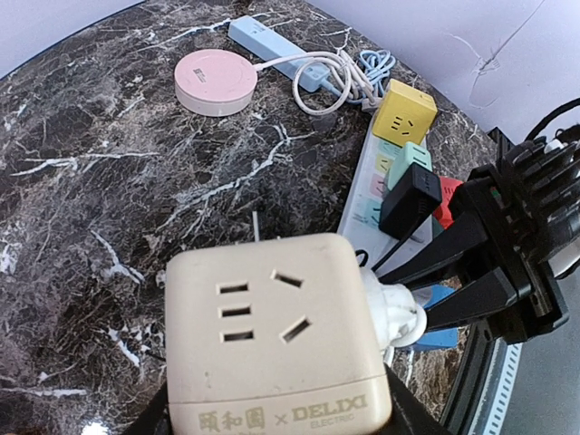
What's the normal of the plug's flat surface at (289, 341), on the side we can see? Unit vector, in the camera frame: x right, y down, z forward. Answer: [0.04, -0.56, -0.83]
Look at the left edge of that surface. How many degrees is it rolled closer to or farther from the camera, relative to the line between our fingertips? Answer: Closer by 2 deg
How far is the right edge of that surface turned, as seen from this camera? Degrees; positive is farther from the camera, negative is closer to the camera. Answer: 2
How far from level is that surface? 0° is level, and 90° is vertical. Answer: 18 deg
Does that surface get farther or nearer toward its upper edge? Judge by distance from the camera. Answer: Farther
